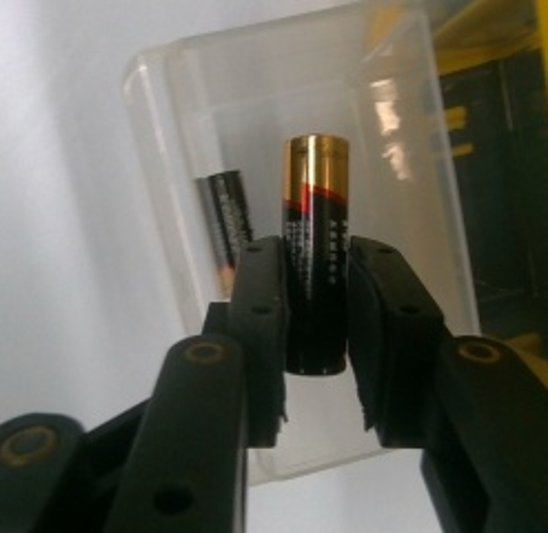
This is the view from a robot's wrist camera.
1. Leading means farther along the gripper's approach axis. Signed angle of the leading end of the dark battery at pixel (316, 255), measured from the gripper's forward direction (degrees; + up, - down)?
72
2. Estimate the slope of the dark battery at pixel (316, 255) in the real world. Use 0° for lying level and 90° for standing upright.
7°
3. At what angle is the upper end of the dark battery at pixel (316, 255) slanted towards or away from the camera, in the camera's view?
Away from the camera by 2°
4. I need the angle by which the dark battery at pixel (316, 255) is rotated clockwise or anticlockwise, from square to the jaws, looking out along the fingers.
Anticlockwise by 1°
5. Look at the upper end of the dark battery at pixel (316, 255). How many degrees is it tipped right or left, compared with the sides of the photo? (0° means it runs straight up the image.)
Left by 1°
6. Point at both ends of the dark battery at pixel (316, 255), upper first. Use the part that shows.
(314, 136) and (318, 374)
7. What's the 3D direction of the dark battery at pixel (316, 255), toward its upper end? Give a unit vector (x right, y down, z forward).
(-0.02, -1.00, 0.01)
